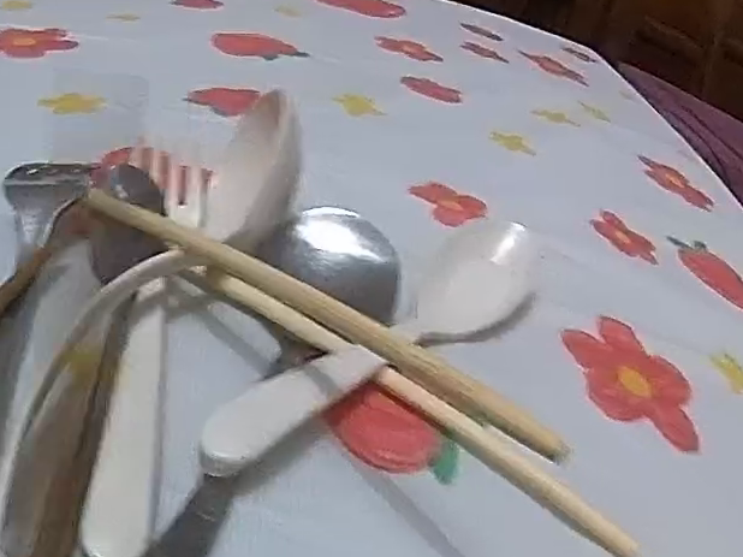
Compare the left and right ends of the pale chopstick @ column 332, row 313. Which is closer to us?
right
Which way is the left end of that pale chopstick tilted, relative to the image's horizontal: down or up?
up
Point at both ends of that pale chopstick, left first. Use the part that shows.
column 84, row 195 and column 564, row 457
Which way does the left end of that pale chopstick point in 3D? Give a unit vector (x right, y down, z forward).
[-0.74, -0.33, 0.59]
